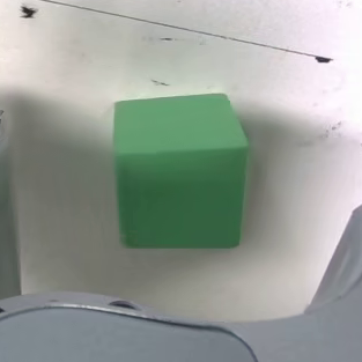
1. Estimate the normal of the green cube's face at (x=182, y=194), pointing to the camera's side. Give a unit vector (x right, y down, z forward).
(0.09, 0.54, -0.84)
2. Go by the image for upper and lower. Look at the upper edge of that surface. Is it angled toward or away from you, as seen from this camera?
toward
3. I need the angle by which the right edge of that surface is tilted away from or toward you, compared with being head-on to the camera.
away by 6°
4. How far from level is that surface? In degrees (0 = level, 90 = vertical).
2°
